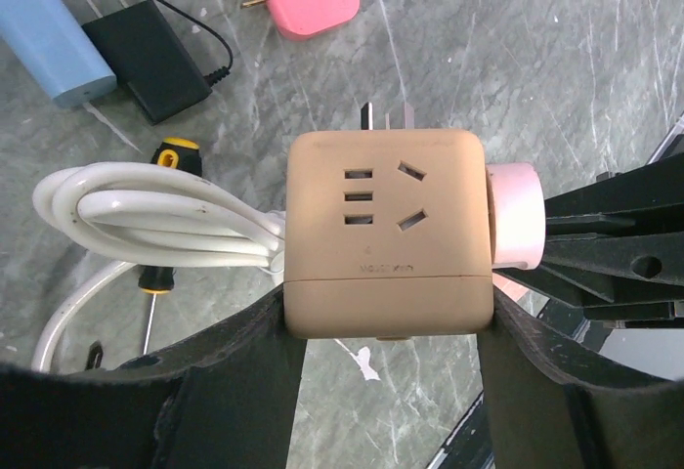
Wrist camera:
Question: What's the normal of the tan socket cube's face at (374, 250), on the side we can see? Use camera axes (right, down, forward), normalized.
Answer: x=-0.15, y=-0.17, z=-0.97

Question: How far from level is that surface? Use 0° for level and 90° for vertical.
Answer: 36°

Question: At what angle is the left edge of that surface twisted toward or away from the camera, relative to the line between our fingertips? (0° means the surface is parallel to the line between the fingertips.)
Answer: Toward the camera by 1°

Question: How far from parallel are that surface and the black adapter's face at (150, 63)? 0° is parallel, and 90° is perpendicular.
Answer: 36°

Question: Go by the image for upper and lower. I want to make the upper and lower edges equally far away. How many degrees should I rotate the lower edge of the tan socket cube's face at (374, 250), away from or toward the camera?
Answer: Turn it away from the camera by 7°

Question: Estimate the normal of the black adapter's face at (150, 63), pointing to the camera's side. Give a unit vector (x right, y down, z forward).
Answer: x=0.39, y=0.12, z=-0.91

